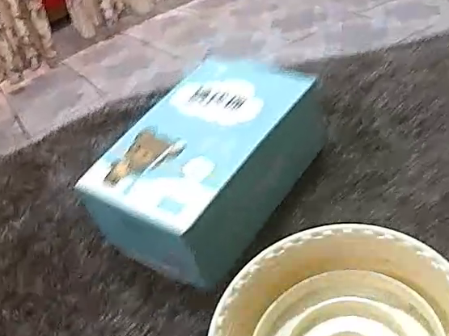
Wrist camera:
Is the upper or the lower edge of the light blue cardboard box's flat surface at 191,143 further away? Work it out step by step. Normal (right, down, forward): [-0.21, -0.70, -0.68]
Result: upper
